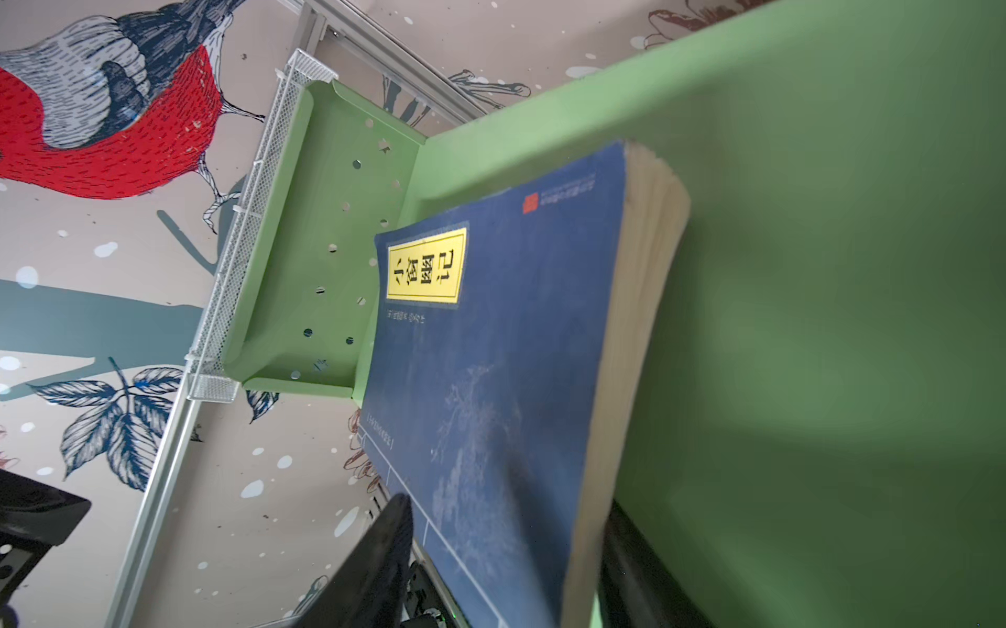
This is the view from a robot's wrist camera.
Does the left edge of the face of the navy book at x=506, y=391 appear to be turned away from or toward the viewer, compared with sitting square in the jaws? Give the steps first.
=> Normal (right, down, forward): [-0.81, -0.17, -0.56]
Line between the fingertips: [1.00, 0.00, 0.01]
Result: away
